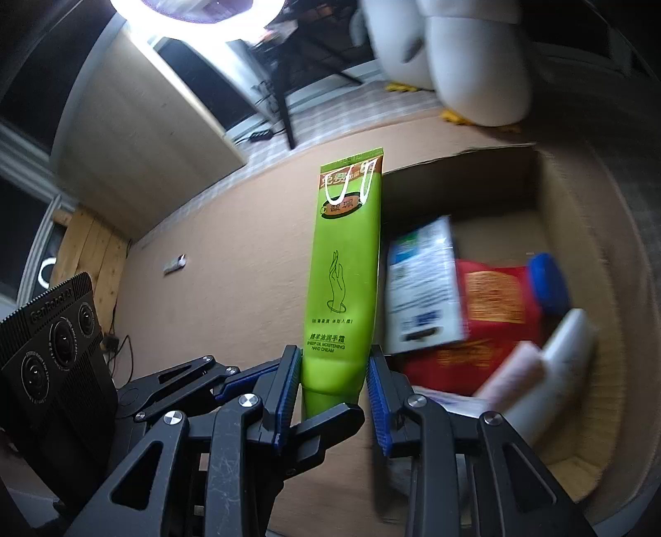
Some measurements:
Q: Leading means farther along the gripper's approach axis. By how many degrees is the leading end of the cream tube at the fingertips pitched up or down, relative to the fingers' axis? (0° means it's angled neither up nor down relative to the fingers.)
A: 61 deg up
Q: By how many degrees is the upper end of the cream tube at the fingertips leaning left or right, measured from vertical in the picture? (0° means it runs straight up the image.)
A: 4 deg right
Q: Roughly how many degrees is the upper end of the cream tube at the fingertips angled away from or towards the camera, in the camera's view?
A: 20 deg away
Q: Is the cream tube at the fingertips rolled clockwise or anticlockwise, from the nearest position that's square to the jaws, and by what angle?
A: 4 deg clockwise
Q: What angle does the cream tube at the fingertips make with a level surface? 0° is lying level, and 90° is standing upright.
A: 3 deg
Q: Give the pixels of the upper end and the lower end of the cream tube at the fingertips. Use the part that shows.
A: (348, 145) and (331, 422)
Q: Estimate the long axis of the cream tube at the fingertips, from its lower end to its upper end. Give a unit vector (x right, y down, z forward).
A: [0.07, -0.95, 0.31]
